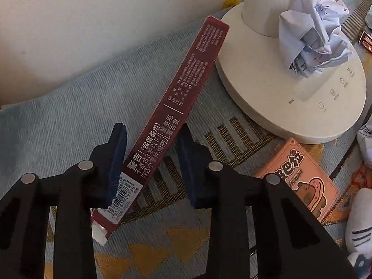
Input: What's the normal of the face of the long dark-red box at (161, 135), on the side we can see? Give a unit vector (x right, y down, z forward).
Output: [-0.01, -0.15, -0.99]
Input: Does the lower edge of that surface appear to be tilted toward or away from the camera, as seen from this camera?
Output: Toward the camera
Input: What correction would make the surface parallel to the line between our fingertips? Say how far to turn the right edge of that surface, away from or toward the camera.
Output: Turn it away from the camera by 11°
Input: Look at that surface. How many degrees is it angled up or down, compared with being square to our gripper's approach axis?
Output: Up by 42°
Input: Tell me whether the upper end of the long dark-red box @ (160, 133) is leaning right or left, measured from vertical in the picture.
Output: Right
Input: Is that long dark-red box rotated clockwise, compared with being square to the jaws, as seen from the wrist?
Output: Yes
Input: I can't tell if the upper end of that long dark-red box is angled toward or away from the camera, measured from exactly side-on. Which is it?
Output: Away from the camera
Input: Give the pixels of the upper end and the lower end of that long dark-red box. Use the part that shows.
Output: (217, 18) and (95, 240)
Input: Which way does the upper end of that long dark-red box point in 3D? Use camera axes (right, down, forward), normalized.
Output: [0.44, -0.89, 0.14]
